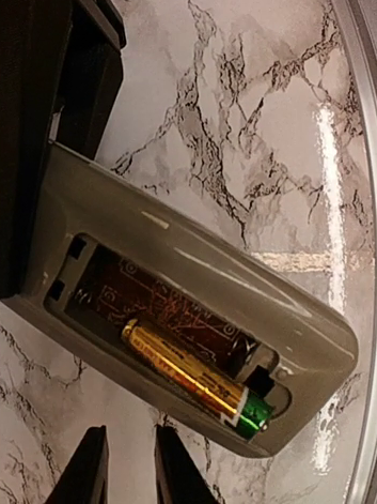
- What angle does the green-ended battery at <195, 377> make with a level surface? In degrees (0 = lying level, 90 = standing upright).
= 2 deg
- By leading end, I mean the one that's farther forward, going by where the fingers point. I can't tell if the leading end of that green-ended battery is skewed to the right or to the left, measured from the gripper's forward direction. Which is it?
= left
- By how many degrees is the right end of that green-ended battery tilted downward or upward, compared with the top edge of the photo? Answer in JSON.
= {"direction": "down", "degrees": 37}
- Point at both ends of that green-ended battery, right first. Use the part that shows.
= <265, 429> and <126, 324>
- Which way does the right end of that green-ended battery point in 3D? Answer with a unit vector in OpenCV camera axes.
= (0.81, 0.56, -0.16)
